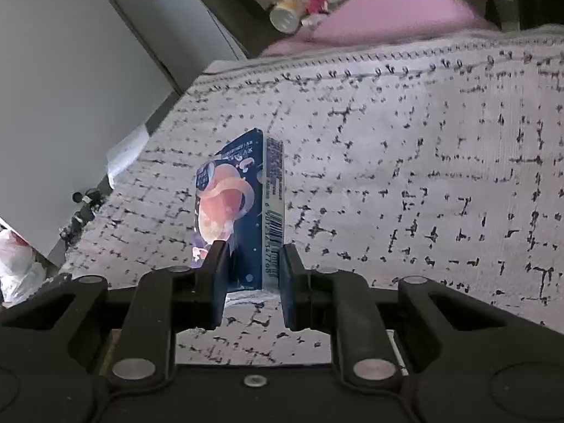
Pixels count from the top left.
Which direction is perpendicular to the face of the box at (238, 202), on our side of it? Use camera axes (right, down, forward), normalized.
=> x=-0.51, y=-0.33, z=-0.79
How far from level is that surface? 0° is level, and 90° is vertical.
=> 15°
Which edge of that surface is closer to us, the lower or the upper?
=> the lower edge
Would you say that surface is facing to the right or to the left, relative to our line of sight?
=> to the left
